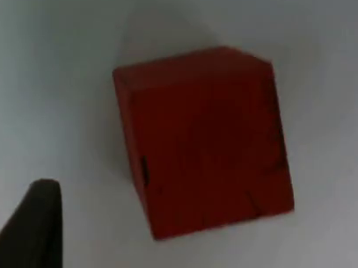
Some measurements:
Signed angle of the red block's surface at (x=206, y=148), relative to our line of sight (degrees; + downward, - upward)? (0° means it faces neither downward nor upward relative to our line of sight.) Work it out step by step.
Normal (right, down, forward): x=0.22, y=0.23, z=-0.95
Result: 15
